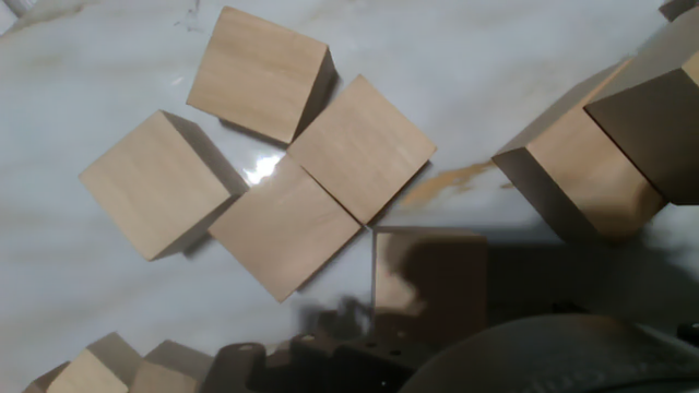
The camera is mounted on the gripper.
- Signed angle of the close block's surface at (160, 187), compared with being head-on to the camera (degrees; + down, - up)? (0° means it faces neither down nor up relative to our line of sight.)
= -2
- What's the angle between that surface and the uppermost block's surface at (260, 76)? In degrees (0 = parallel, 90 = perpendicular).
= 2°
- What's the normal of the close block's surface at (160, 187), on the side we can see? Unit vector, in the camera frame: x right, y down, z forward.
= [-0.02, -0.02, -1.00]
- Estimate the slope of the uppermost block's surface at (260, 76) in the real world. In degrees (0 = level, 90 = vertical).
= 2°
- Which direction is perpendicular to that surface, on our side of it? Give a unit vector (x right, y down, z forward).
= [-0.01, 0.02, -1.00]
